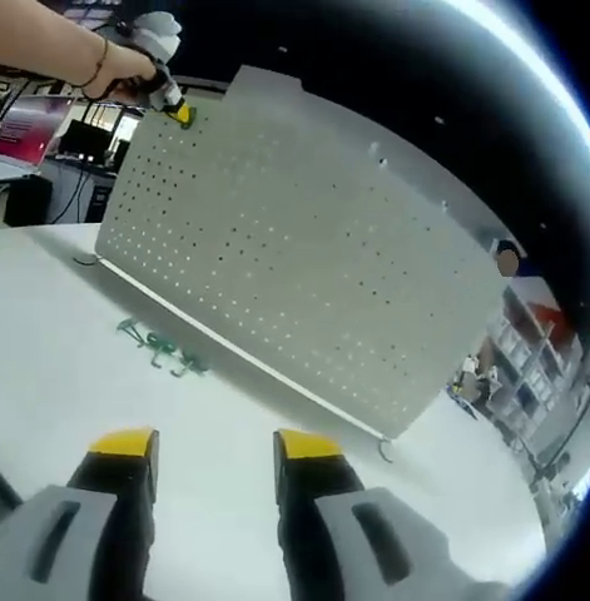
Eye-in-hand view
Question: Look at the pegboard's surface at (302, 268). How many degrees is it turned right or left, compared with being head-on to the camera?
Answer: left by 4°

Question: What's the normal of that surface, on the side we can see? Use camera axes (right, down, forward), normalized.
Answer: x=-0.10, y=0.22, z=-0.97

